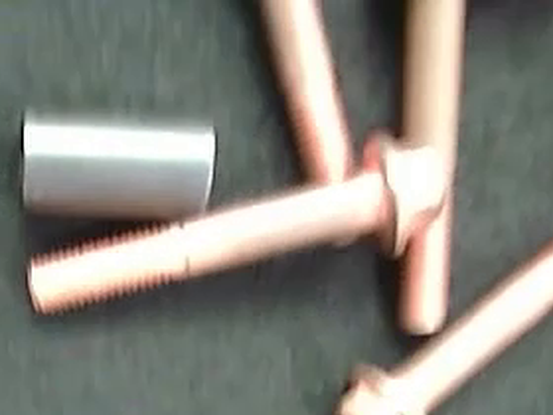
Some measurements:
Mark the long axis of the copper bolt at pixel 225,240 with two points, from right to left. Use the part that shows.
446,181 and 29,292

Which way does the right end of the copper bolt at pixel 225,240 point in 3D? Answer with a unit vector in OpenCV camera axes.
[0.97, -0.22, 0.12]

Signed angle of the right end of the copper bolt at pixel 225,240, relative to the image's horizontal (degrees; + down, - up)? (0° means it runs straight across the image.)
-15

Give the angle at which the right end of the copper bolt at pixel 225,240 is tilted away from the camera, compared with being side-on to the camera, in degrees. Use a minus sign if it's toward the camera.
4

